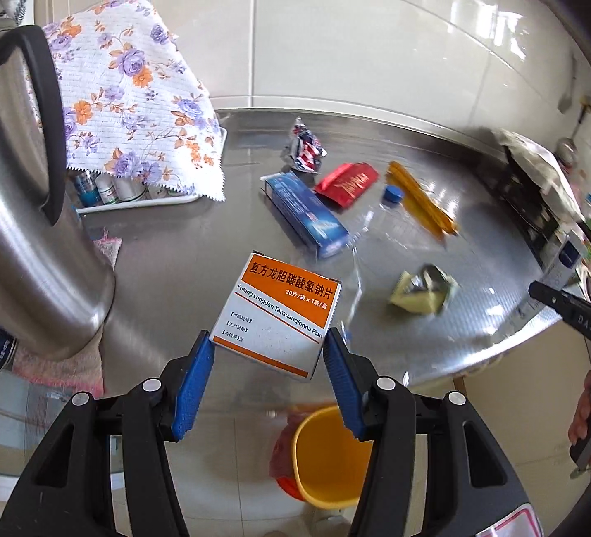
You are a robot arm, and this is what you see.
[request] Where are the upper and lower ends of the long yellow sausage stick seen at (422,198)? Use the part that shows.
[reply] (389,163) and (453,235)
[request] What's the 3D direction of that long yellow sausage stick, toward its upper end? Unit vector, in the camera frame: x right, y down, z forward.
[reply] x=-0.28, y=-0.77, z=0.57
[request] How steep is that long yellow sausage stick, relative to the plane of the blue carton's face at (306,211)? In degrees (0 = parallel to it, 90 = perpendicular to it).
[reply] 2 degrees.
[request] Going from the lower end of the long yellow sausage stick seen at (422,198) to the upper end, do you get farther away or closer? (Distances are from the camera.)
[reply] Farther away.
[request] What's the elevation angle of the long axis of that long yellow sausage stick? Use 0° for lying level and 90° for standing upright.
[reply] 1 degree.
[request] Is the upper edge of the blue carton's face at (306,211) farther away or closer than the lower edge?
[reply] Farther away.
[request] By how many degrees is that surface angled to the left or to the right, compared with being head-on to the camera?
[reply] 5 degrees right.
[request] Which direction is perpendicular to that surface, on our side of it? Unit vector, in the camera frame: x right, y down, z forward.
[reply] x=0.03, y=-0.57, z=-0.82
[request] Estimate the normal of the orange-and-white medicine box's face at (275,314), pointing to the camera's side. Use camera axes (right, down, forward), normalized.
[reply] x=0.08, y=-0.43, z=-0.90
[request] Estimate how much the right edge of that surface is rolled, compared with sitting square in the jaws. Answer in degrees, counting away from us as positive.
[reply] -2
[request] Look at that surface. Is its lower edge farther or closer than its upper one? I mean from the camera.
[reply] Closer.
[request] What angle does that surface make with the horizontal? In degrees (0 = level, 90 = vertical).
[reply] 12 degrees.
